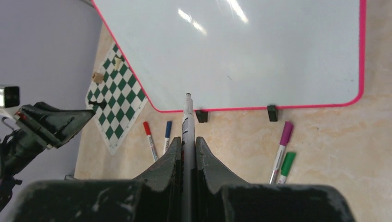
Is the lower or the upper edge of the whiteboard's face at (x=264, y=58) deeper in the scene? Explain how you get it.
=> Normal (right, down, forward): x=-0.54, y=0.59, z=-0.61
Result: lower
